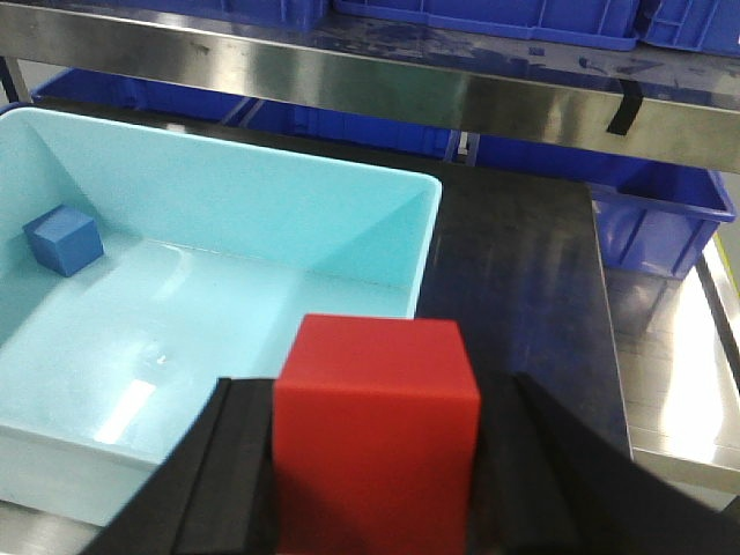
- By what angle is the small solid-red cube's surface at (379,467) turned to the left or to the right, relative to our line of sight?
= Right by 6 degrees.
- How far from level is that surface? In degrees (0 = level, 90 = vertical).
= 72 degrees.
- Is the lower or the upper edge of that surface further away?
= Lower.
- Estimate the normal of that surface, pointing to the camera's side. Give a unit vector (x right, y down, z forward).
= x=0.06, y=0.41, z=-0.91
